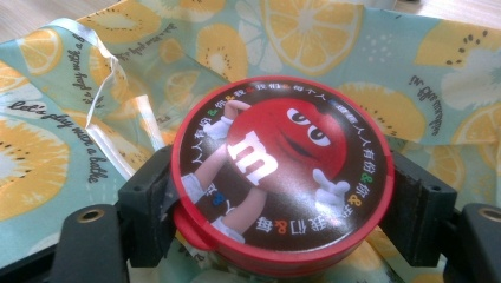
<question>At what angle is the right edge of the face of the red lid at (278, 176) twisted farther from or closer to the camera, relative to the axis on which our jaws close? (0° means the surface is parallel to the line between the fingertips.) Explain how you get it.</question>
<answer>Normal (right, down, forward): x=0.01, y=-0.53, z=-0.84
Line between the fingertips: x=1.00, y=0.01, z=0.01
Result: 0°</answer>
